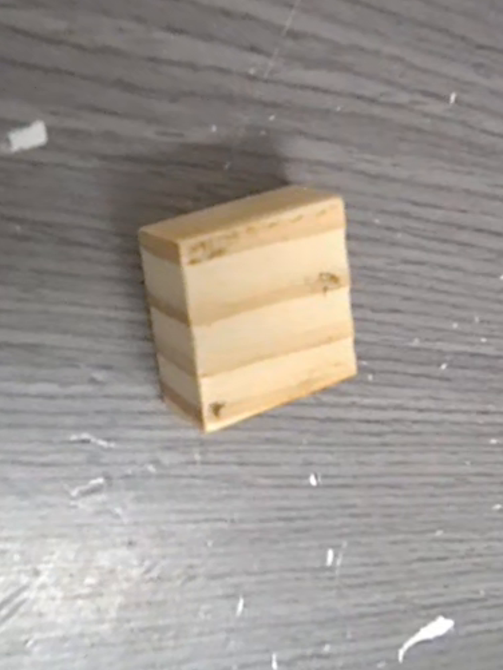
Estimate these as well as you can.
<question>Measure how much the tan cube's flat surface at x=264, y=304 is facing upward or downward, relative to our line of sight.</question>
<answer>13 deg down.</answer>
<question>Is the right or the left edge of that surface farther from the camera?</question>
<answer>Right.</answer>
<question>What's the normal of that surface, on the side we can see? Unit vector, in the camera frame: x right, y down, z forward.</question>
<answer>(0.55, 0.22, -0.81)</answer>
